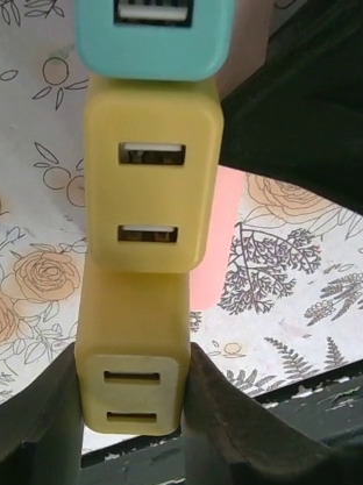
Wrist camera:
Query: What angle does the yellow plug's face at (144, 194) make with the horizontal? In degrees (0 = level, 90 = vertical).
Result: 2°
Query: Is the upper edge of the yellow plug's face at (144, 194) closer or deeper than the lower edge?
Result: closer
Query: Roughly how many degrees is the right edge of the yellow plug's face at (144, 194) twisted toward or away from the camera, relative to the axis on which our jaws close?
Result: toward the camera by 2°
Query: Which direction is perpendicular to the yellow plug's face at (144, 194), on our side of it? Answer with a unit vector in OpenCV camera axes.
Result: (0.03, 0.59, -0.80)
